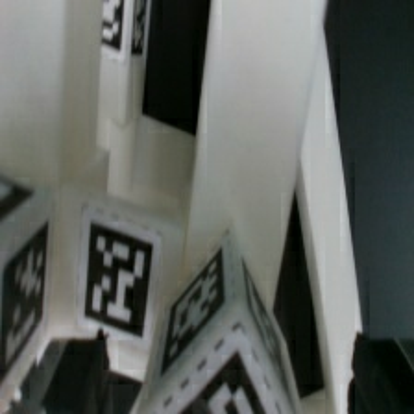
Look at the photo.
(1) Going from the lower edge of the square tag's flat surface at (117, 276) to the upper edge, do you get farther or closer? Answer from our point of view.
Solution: Closer.
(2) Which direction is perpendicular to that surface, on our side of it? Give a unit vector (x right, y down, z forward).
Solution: (-0.02, 0.29, -0.96)
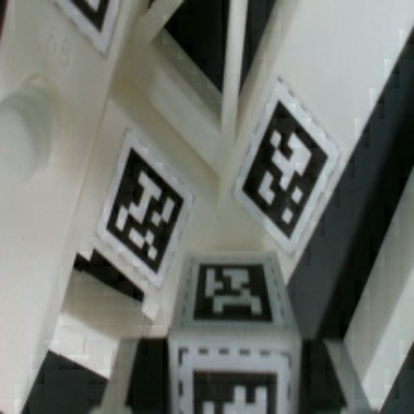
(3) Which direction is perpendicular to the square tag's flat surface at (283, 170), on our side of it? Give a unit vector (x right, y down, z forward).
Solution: (-0.03, 0.41, -0.91)
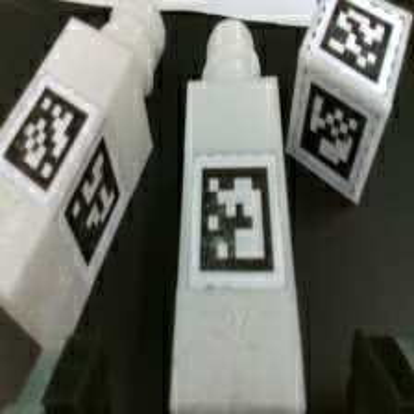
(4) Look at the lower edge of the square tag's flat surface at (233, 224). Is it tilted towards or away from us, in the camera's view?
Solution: Towards us.
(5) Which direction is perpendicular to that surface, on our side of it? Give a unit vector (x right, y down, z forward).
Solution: (-0.07, -0.55, -0.83)
